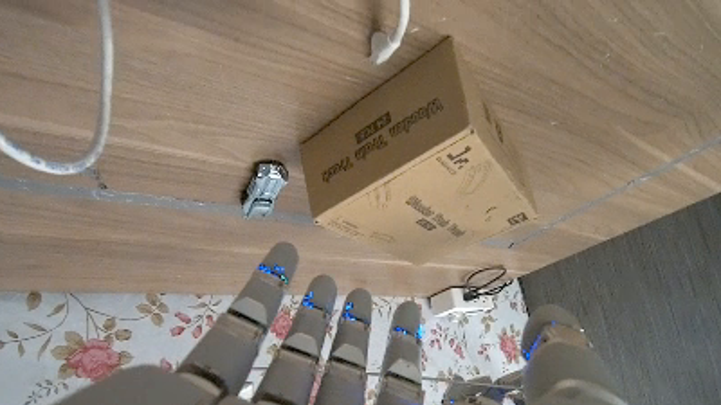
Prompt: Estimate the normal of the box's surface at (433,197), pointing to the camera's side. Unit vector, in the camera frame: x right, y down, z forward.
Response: (0.19, 0.87, -0.46)

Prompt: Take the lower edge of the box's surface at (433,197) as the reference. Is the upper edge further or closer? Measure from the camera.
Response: closer

